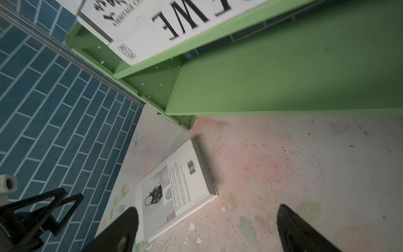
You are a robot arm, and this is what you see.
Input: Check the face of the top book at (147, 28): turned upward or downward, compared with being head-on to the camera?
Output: Down.
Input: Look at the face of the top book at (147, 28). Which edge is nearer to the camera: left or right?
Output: Right.
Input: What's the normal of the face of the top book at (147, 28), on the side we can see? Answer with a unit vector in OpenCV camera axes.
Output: (-0.32, 0.88, -0.35)
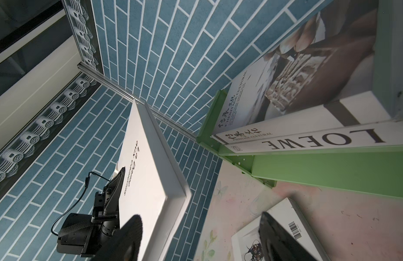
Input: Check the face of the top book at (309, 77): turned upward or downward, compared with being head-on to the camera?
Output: Up.
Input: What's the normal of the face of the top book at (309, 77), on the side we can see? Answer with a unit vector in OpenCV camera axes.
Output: (-0.83, -0.47, -0.31)
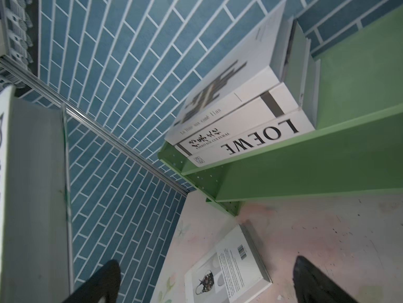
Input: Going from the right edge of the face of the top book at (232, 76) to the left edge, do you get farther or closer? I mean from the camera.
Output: Farther.
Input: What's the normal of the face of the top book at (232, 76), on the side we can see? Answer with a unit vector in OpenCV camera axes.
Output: (-0.73, -0.56, -0.40)
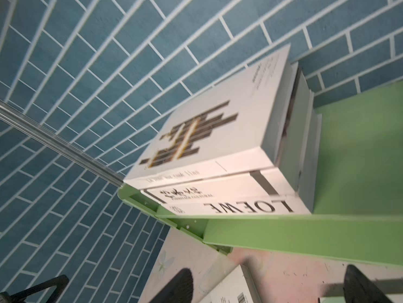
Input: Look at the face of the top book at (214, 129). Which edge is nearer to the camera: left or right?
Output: Right.
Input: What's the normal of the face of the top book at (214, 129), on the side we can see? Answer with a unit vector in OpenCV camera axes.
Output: (-0.69, -0.60, -0.40)
